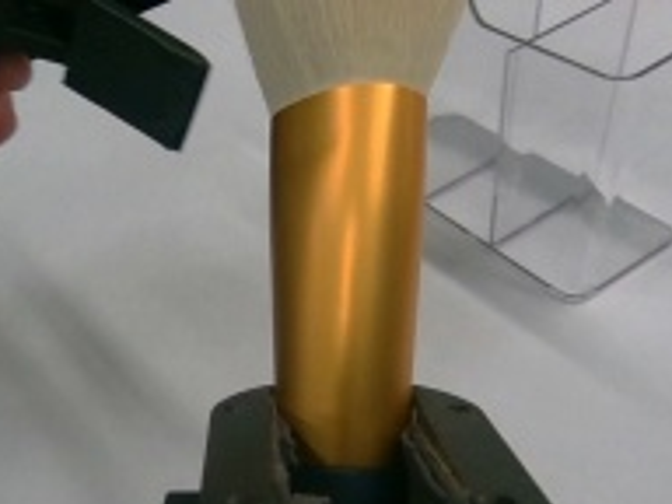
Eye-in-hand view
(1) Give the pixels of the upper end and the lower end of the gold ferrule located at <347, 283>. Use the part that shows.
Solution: <352, 85> and <343, 466>
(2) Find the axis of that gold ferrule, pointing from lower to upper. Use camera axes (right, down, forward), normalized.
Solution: x=0.02, y=-0.99, z=0.12
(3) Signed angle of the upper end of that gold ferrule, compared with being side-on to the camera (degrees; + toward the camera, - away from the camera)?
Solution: -5
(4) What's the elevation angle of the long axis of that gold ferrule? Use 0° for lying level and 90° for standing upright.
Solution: 43 degrees
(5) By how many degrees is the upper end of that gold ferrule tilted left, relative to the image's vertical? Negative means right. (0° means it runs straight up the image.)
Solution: -1
